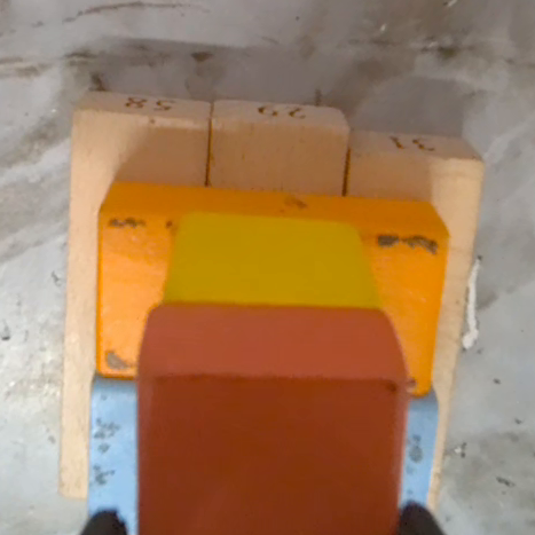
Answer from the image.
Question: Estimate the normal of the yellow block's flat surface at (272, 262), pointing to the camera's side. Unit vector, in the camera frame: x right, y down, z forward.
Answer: (0.02, -0.91, -0.42)

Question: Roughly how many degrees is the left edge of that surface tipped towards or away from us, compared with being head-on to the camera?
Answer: 3 degrees towards

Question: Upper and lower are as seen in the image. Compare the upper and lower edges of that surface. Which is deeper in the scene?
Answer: Upper

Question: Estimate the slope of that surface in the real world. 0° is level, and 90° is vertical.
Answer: 90 degrees

